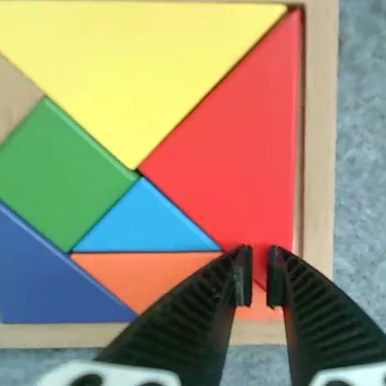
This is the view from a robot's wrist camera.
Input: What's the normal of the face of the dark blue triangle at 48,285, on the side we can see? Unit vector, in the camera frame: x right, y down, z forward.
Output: (-0.20, 0.28, -0.94)
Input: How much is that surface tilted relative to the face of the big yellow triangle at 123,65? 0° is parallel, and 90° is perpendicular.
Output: 6°
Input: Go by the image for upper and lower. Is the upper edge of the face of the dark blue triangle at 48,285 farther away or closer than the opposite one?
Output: Closer
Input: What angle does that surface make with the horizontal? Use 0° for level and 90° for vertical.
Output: 3°
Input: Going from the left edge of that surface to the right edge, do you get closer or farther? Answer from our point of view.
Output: Closer
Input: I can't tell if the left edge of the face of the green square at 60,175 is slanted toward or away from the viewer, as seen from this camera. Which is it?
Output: Away from the viewer
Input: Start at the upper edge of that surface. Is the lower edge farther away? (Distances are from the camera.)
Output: Yes
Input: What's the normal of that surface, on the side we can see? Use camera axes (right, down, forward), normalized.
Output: (-0.17, 0.21, -0.96)
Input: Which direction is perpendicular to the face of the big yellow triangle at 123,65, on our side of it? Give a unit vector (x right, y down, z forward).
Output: (-0.18, 0.18, -0.97)
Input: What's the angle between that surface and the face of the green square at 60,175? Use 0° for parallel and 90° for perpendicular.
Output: 2°
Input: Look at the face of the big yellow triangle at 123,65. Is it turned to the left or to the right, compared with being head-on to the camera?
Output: To the left
